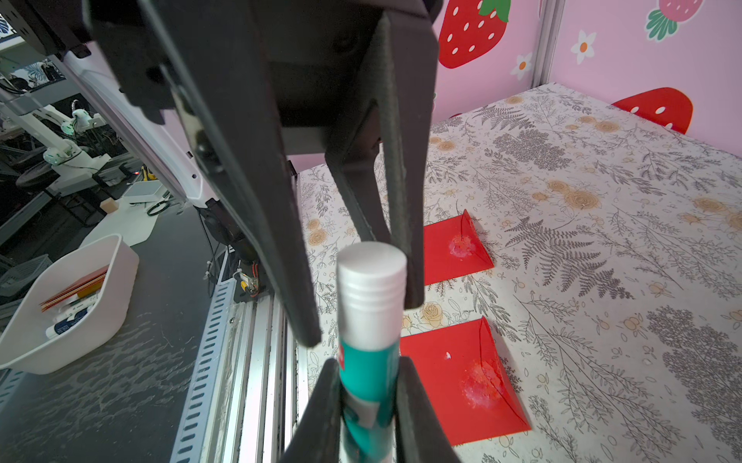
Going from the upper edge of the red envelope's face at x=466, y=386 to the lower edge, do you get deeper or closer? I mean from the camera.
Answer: closer
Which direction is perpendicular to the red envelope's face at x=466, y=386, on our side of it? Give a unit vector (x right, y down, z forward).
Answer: [-0.23, -0.67, -0.70]
